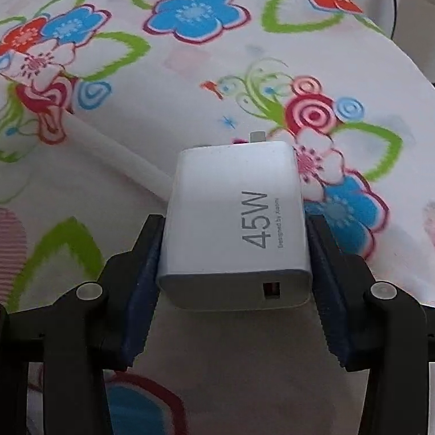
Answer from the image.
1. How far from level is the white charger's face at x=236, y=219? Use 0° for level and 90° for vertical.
4°
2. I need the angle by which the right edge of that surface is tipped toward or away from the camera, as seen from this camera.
5° toward the camera
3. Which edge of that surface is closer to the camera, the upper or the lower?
the lower edge
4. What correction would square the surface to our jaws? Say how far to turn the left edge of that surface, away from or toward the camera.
turn it 5° toward the camera
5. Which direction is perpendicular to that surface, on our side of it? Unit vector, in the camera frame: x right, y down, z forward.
(-0.12, -0.52, -0.84)
